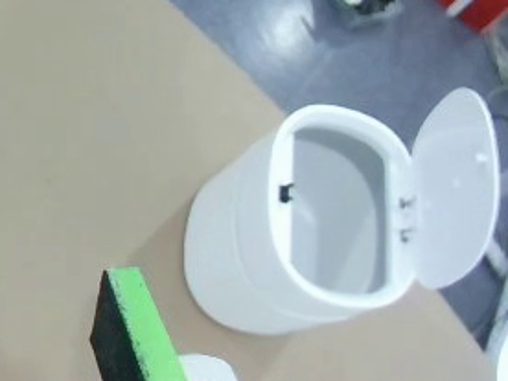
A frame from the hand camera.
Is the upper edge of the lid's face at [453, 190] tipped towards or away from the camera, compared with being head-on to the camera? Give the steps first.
Normal (right, down, forward): x=-0.97, y=-0.11, z=-0.24
Result: Away

